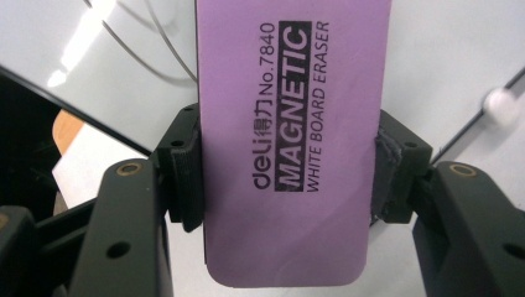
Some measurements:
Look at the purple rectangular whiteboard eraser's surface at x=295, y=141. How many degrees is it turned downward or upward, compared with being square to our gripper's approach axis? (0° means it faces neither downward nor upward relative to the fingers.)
5 degrees up
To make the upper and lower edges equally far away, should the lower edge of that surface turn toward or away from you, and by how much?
Turn it 11 degrees toward me
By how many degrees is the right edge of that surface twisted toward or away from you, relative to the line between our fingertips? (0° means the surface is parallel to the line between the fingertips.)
0 degrees
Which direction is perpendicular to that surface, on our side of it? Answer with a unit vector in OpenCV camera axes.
[0.01, 0.22, -0.98]
